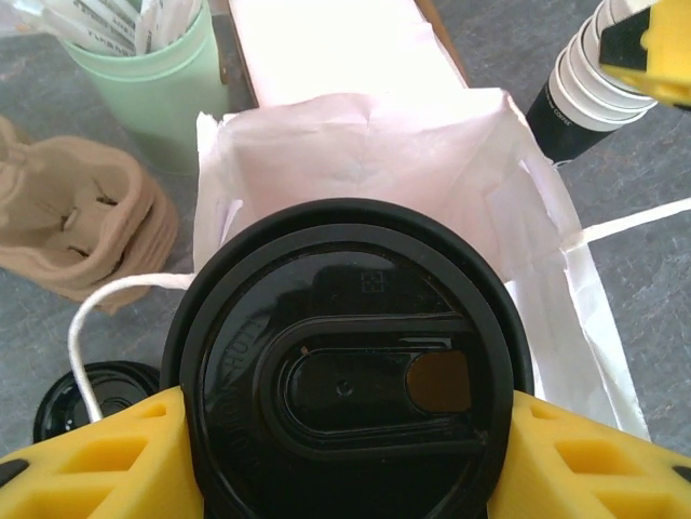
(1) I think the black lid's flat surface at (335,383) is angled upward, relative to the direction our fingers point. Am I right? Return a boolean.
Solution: True
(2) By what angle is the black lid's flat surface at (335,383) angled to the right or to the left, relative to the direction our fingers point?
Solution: 2° right
